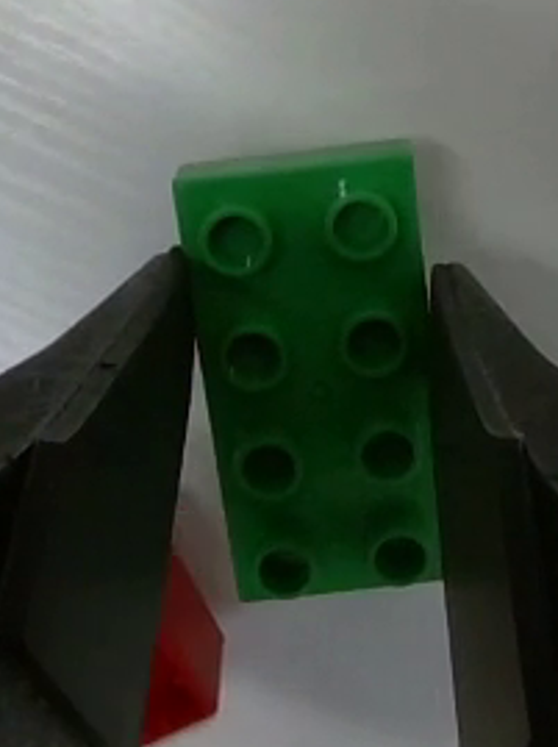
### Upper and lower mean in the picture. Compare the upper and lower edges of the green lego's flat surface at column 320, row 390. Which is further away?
the lower edge

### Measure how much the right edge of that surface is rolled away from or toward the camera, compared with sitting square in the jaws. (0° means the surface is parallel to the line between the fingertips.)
1° away from the camera

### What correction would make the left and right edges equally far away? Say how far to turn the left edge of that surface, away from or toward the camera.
turn it 1° toward the camera

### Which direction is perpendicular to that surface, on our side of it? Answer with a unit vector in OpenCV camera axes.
[-0.05, 0.35, -0.93]

